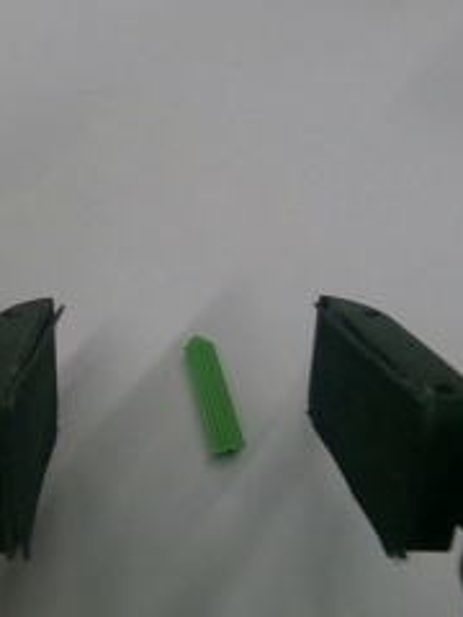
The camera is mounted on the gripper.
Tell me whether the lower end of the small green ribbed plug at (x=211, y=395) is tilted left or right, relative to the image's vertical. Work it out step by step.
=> Ends: lower (x=229, y=455); upper (x=194, y=337)
Result: right
